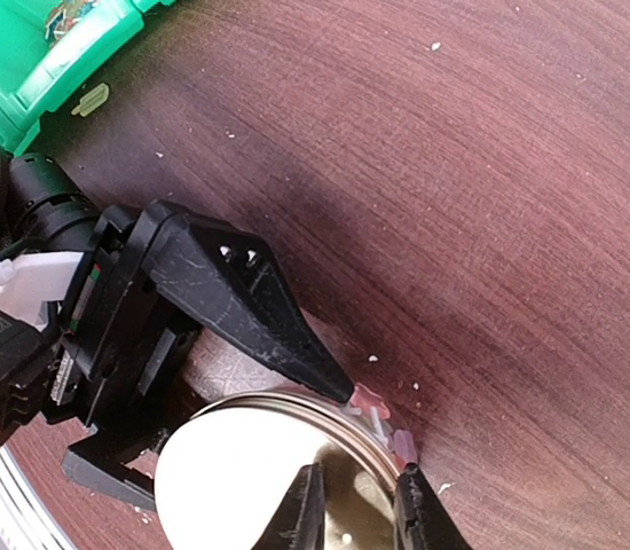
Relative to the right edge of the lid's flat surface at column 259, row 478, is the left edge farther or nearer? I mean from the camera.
farther
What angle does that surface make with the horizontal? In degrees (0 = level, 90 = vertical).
2 deg
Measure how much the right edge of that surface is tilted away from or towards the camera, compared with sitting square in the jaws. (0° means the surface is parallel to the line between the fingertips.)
towards the camera by 13 deg
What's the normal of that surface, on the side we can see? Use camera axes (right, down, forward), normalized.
(-0.33, -0.07, -0.94)
